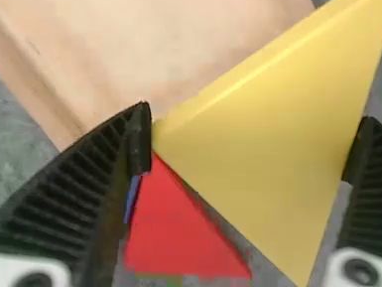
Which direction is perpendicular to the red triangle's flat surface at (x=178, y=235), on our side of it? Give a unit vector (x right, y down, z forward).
[0.04, 0.59, -0.80]
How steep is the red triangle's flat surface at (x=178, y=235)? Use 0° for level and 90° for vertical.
2°
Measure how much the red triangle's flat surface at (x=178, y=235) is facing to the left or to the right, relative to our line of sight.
2° to the right
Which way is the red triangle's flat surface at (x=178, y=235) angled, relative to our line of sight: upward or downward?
downward
